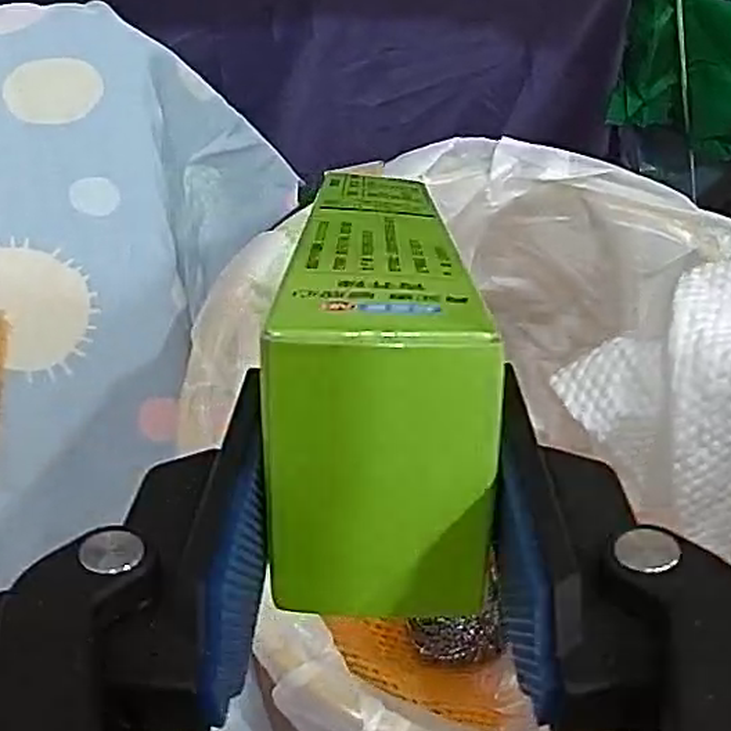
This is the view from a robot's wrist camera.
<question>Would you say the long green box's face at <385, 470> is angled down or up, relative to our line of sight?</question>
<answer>Down.</answer>
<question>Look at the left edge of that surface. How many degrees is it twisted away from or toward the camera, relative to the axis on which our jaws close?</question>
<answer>Away from the camera by 2°.</answer>
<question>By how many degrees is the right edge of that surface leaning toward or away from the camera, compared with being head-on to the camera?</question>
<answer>0°.</answer>
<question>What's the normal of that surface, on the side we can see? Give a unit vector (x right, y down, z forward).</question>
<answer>(-0.03, 0.25, -0.97)</answer>
